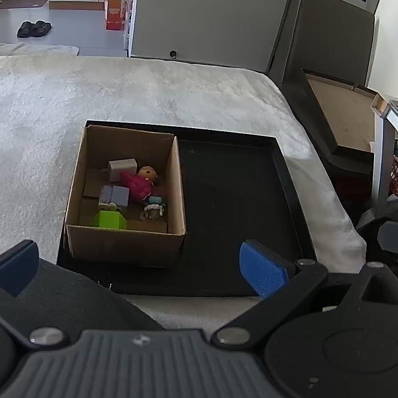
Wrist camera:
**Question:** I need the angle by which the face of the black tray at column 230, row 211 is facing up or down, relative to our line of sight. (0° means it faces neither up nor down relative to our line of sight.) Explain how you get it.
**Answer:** Normal (right, down, forward): (0.24, -0.64, -0.73)
Result: Up by 40°.

